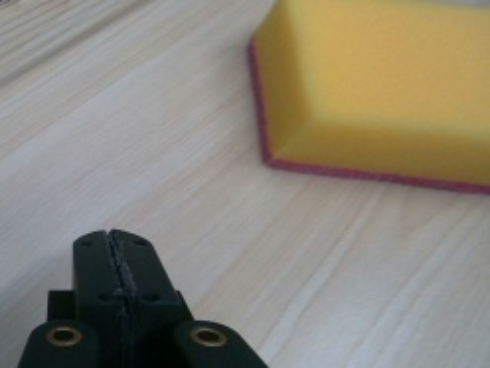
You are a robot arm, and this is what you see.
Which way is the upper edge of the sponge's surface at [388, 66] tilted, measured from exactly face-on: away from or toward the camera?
Away.
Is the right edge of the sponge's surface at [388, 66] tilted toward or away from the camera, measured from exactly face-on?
Away.
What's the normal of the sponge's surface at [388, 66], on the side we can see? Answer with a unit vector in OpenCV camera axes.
x=0.41, y=-0.50, z=-0.76
